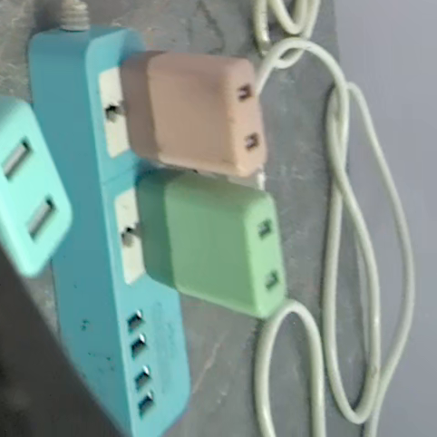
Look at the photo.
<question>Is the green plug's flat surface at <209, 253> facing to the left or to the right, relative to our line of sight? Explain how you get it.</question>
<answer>Normal (right, down, forward): x=-0.43, y=0.32, z=-0.85
Result: To the left.</answer>
